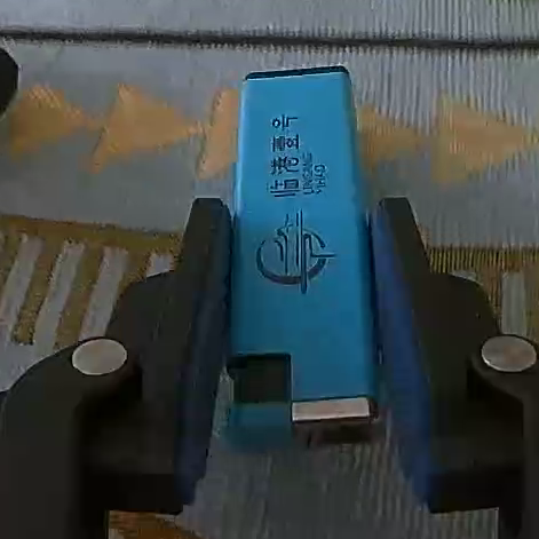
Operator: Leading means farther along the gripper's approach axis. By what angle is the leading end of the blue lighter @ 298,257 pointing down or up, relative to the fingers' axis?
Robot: Up by 27°.
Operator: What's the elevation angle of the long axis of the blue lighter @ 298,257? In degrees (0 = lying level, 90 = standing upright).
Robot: 6°.
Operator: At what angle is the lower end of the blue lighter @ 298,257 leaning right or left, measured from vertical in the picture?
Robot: 0°.
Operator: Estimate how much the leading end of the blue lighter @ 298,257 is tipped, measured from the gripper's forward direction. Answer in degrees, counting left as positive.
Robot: 0
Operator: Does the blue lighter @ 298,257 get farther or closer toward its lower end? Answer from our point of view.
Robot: Closer.
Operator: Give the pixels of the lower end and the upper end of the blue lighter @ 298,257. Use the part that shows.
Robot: 299,445 and 297,68
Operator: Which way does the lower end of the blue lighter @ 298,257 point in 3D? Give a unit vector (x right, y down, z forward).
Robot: x=-0.02, y=0.87, z=-0.50
